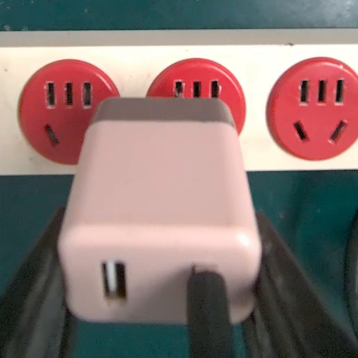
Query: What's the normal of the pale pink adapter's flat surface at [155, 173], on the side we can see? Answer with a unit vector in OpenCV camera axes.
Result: (0.03, -0.68, -0.73)
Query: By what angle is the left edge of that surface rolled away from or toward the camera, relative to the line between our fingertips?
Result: 0°
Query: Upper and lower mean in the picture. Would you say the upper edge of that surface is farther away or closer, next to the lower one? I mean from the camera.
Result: Farther away
